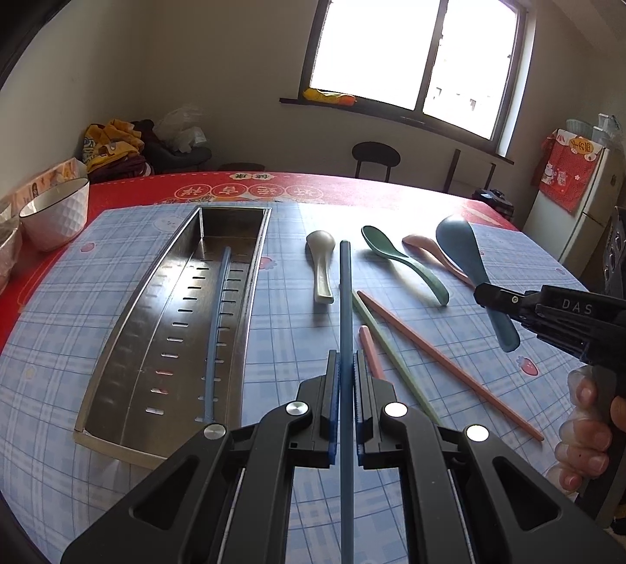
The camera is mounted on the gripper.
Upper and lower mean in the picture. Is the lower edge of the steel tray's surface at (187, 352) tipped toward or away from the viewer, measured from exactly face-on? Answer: toward the viewer
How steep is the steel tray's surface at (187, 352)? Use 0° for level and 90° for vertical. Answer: 0 degrees
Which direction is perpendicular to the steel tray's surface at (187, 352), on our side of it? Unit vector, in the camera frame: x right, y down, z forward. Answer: (0.11, -0.79, -0.60)
